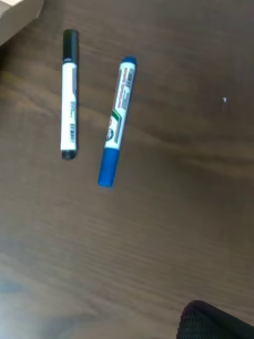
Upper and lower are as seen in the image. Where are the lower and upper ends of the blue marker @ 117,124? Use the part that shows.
104,186 and 130,56

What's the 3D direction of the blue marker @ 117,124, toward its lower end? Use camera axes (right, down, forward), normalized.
x=-0.17, y=0.96, z=-0.22

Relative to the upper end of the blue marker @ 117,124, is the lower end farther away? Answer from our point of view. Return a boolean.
false

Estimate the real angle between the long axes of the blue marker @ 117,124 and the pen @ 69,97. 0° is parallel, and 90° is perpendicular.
11°

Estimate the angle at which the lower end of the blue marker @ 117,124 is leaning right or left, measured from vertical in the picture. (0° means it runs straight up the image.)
11° left

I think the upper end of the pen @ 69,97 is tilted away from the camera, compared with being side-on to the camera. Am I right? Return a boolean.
true

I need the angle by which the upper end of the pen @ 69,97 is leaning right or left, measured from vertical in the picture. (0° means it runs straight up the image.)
1° right

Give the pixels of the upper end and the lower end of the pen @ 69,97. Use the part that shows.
70,30 and 68,158

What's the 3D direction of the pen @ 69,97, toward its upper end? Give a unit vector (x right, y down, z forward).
x=-0.02, y=-0.98, z=0.22

